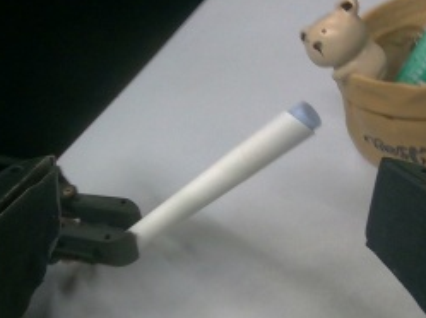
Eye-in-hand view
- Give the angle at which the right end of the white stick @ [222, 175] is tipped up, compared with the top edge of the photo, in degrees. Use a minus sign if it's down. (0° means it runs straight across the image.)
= 36
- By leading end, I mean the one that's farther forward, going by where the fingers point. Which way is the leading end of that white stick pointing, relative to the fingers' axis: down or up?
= Down.
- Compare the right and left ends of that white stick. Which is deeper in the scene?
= Left.
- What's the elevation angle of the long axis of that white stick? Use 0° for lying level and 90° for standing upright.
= 19 degrees.
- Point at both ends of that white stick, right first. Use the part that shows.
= [314, 110] and [134, 239]
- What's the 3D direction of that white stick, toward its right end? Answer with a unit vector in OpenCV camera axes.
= (0.64, -0.50, -0.58)
